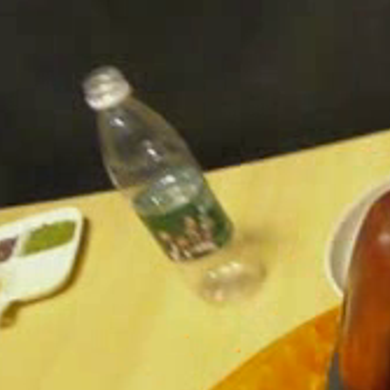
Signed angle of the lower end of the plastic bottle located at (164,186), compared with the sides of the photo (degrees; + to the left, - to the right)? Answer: -34
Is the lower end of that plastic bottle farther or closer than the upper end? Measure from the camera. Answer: farther
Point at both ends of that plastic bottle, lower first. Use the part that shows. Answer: (244,296) and (91,72)
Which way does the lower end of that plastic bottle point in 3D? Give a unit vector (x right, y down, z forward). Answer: x=0.47, y=0.81, z=0.36
